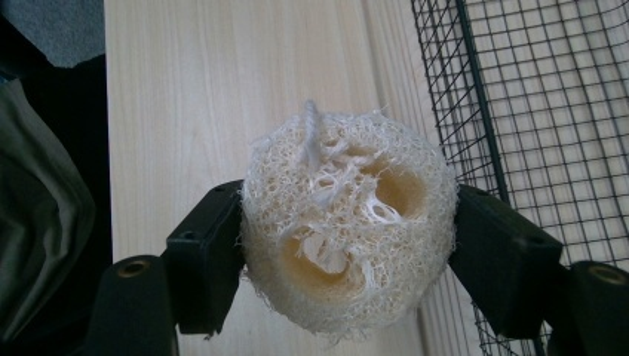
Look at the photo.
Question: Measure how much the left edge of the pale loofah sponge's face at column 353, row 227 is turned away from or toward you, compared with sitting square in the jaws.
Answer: Away by 1°.

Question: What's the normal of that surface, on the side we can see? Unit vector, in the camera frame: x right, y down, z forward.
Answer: [-0.01, 0.05, -1.00]

